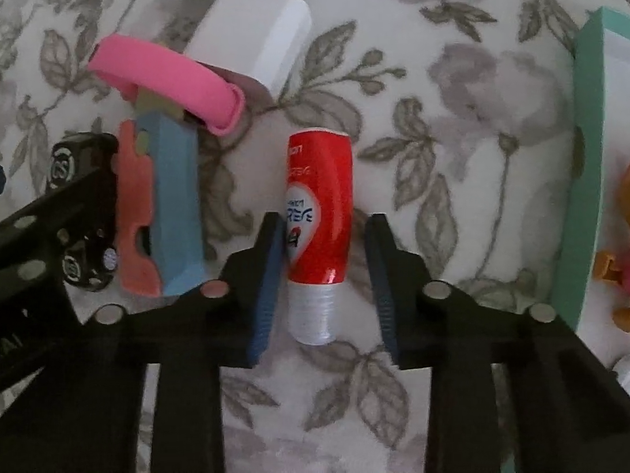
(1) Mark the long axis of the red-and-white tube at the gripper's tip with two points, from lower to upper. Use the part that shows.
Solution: (313,344) and (322,128)
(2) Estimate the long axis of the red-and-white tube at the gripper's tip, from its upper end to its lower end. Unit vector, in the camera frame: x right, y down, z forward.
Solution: [-0.04, 0.98, 0.19]
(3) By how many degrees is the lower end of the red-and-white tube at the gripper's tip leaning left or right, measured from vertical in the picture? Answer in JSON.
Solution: {"direction": "left", "degrees": 2}
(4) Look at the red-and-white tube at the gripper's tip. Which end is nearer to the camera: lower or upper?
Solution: upper
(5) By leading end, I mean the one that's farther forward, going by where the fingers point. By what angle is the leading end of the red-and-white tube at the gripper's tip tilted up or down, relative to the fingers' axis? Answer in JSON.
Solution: {"direction": "up", "degrees": 69}
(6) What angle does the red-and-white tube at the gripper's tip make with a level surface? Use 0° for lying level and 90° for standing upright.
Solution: 12 degrees
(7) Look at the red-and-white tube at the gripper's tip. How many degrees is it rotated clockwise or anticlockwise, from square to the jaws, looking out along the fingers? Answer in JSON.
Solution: {"direction": "clockwise", "degrees": 2}
